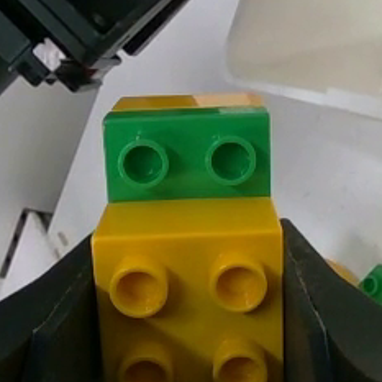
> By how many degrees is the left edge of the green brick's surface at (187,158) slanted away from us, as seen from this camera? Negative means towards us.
3
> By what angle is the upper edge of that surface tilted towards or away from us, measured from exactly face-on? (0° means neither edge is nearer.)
8 deg towards
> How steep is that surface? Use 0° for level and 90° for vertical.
59 deg
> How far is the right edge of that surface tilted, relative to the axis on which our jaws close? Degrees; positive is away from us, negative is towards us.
1
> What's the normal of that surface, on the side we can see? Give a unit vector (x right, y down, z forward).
(-0.04, 0.19, -0.98)
